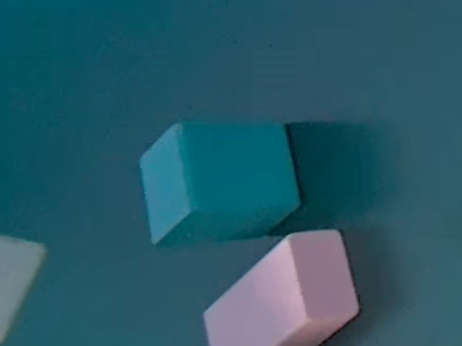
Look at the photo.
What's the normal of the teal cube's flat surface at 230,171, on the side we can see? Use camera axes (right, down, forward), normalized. (0.33, -0.37, -0.87)
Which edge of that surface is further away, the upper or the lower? the upper edge
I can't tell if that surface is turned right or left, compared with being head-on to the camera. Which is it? right
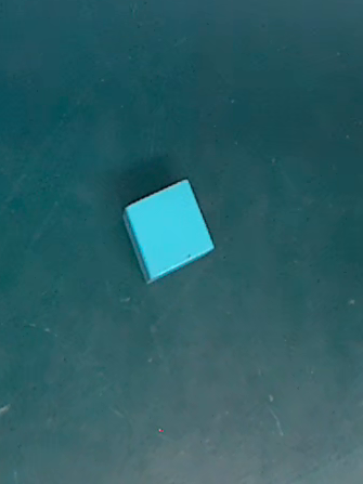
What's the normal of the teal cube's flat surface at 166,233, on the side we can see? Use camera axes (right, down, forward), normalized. (0.08, -0.12, -0.99)
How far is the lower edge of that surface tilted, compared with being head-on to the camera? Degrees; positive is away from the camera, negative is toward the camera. -8
